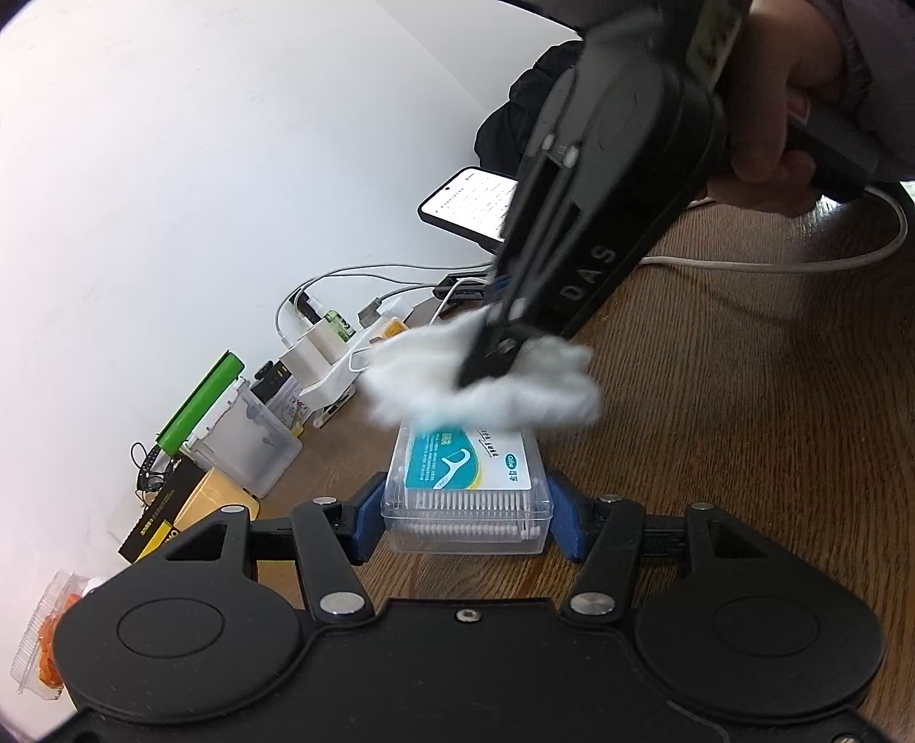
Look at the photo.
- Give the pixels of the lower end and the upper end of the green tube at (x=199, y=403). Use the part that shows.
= (x=162, y=450) and (x=238, y=358)
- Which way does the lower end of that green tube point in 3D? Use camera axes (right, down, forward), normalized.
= (-0.54, 0.72, -0.43)
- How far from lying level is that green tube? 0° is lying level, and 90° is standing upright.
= 1°
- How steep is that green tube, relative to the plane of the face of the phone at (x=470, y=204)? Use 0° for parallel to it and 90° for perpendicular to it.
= 8°
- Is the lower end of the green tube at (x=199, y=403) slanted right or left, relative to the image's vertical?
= left
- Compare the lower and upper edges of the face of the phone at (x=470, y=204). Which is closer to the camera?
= the lower edge
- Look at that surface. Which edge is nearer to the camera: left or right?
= the right edge
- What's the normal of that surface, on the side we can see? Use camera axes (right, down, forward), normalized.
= (-0.21, -0.48, -0.85)
